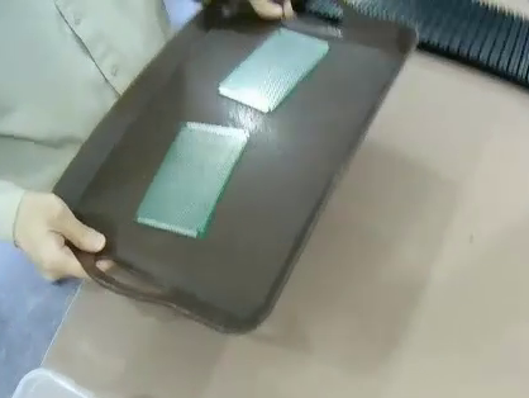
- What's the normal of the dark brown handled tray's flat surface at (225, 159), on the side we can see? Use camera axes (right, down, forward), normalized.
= [-0.20, -0.49, -0.85]
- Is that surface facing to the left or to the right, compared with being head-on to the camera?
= left
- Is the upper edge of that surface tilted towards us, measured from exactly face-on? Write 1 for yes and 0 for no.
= 0
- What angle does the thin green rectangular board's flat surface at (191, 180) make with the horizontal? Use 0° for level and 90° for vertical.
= 3 degrees
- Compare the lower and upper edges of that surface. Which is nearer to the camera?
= lower
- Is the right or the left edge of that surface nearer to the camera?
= right
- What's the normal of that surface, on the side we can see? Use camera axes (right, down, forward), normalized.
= [-0.20, -0.50, -0.84]
